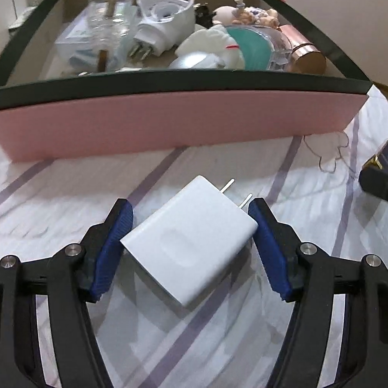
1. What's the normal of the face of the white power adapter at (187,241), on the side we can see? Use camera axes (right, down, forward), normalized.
(0.13, -0.40, -0.91)
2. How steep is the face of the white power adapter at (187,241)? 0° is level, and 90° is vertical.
3°
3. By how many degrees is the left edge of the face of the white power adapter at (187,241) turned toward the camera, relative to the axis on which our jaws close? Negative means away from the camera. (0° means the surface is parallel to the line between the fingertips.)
5
